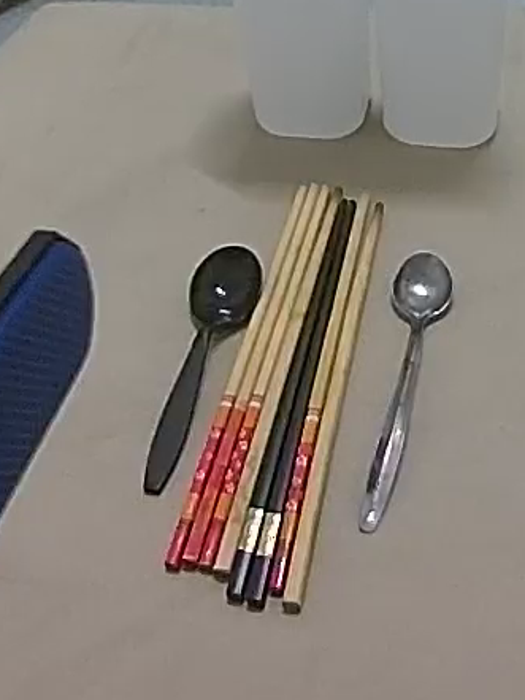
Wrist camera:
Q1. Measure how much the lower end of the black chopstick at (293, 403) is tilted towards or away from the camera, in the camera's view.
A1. towards the camera by 40°

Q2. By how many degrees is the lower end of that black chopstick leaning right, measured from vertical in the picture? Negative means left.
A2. -15

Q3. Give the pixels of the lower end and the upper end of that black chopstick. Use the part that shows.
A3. (241, 605) and (349, 198)

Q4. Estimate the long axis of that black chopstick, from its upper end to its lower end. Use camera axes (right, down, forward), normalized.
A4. (-0.24, 0.73, -0.64)

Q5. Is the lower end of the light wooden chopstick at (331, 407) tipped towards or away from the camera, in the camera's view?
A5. towards the camera

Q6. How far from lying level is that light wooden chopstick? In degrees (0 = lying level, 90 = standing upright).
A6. 0°

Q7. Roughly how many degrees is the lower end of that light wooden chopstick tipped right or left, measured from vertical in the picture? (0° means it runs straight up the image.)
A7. left by 12°

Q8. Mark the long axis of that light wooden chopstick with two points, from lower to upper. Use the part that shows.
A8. (289, 612) and (376, 200)

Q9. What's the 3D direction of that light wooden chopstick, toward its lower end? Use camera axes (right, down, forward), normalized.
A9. (-0.23, 0.73, -0.64)

